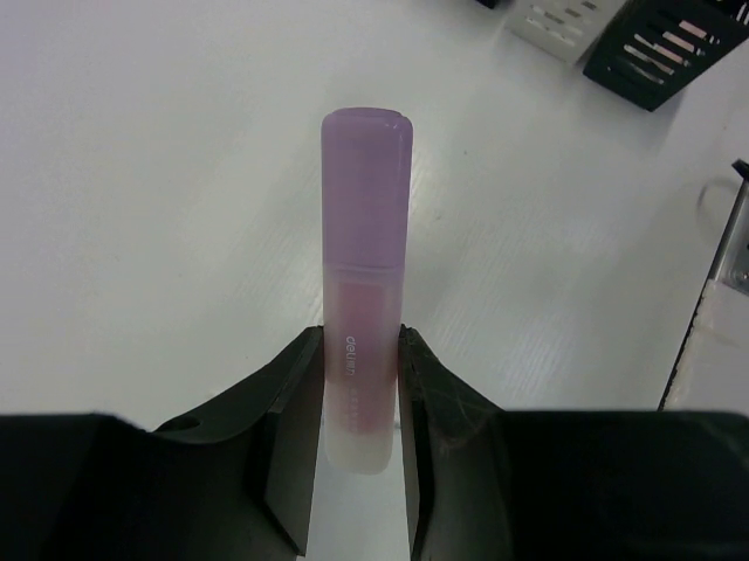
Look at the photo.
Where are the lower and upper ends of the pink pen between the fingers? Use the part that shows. x=362, y=472 and x=363, y=108
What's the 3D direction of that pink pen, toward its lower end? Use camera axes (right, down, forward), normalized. x=-0.01, y=0.93, z=0.37
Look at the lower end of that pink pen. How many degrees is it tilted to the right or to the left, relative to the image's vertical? 0°.
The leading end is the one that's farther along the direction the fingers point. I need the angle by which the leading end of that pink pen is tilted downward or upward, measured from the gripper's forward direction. 62° up.
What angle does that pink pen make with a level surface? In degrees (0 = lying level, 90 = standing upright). 32°.
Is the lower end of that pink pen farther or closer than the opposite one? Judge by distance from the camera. Farther.
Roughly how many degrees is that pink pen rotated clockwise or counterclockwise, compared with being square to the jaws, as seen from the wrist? 1° CW.
